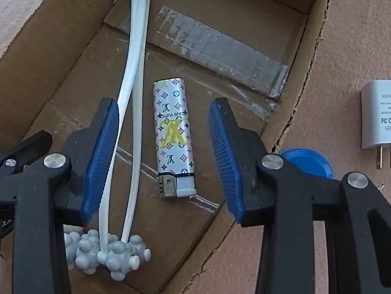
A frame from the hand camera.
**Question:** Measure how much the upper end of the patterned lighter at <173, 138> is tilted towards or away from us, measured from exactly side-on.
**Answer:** 13 degrees away from us

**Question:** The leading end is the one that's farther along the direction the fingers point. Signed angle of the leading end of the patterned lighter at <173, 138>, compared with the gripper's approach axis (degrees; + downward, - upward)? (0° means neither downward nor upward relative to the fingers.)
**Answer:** -42

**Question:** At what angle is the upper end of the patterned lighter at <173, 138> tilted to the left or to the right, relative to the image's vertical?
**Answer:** 6 degrees to the left

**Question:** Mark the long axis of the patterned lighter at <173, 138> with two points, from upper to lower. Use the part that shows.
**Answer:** <167, 78> and <178, 197>

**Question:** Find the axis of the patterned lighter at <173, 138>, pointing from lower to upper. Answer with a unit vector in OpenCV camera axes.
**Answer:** x=-0.12, y=-0.98, z=0.17

